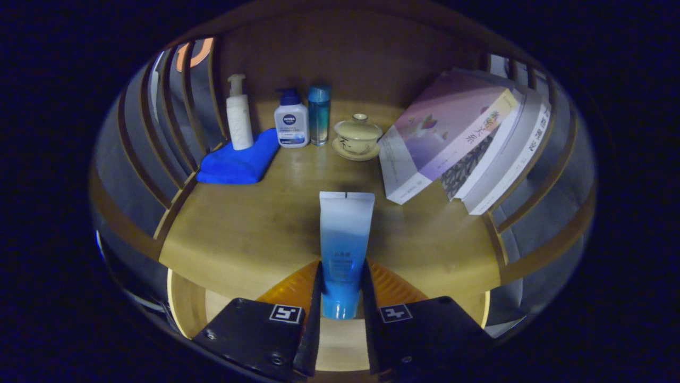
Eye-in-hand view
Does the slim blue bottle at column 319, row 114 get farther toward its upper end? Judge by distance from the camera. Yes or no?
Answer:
No.
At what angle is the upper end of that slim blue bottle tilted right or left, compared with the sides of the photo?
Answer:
Right by 1°.
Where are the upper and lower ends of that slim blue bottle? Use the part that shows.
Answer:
column 320, row 84 and column 318, row 146
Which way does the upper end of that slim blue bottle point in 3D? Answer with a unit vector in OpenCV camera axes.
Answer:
x=0.07, y=-0.58, z=-0.81
